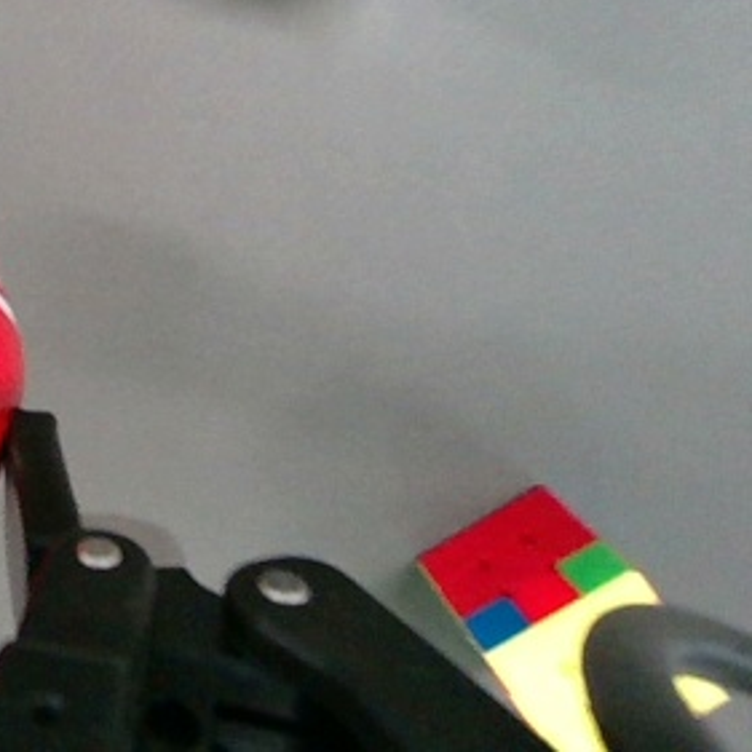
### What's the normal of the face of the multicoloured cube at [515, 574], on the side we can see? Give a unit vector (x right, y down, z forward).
(-0.46, -0.72, -0.52)

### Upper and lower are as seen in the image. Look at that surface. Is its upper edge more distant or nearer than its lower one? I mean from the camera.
More distant.

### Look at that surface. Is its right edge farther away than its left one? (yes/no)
No.

